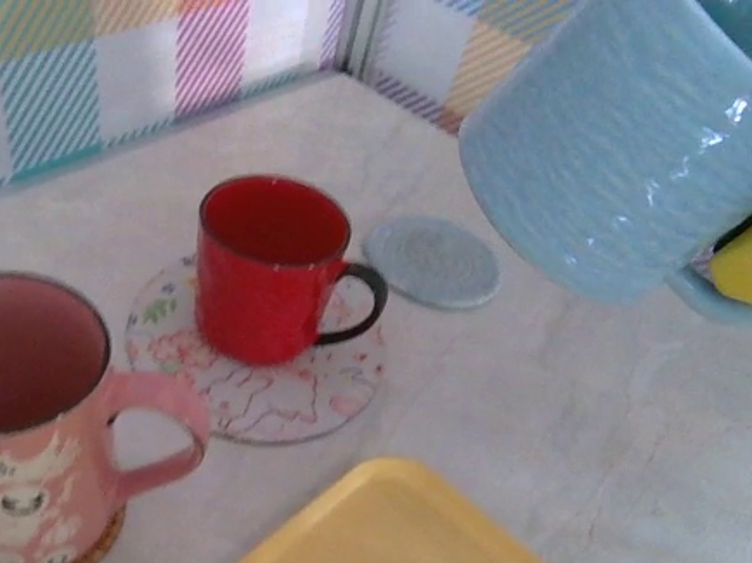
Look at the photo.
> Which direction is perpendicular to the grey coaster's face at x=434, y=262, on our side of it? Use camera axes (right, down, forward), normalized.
(0.25, -0.76, -0.60)
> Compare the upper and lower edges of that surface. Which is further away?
the upper edge
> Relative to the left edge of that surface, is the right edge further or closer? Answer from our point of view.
further
